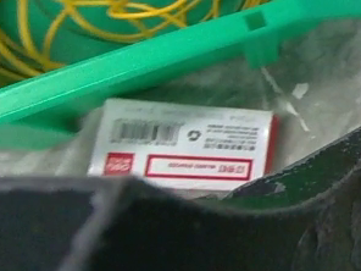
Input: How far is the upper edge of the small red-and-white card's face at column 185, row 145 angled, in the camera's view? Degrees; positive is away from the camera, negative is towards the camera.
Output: 2
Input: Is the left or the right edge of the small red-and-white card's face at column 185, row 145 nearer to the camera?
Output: right
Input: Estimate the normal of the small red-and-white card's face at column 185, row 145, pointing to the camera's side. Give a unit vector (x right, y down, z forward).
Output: (-0.16, -0.04, -0.99)
